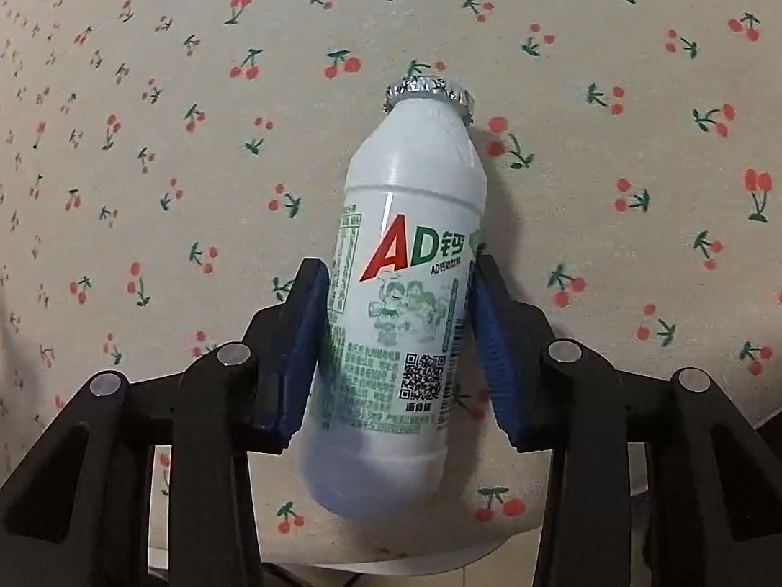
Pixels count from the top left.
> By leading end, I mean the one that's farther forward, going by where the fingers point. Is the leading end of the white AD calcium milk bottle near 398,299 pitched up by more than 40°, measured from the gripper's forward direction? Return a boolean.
True
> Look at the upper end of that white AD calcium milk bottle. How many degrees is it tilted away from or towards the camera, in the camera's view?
6° towards
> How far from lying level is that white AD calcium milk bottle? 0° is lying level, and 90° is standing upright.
3°
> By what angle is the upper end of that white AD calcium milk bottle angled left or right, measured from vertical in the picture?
7° right
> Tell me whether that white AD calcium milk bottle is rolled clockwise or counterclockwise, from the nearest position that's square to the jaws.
Clockwise
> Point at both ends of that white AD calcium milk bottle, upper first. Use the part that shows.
425,75 and 368,519
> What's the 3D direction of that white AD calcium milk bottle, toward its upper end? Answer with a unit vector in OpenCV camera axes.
[0.13, -0.99, -0.06]
